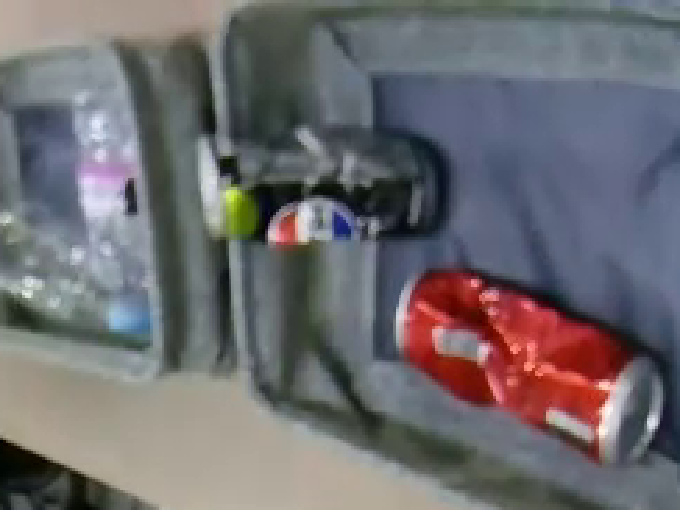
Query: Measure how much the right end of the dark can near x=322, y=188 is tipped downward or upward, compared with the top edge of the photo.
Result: 7 deg upward
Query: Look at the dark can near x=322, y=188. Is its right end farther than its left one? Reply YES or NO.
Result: YES
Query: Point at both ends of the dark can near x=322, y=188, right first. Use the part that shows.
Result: x=440, y=176 and x=204, y=204
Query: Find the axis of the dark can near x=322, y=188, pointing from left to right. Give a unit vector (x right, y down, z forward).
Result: x=0.95, y=-0.16, z=0.27
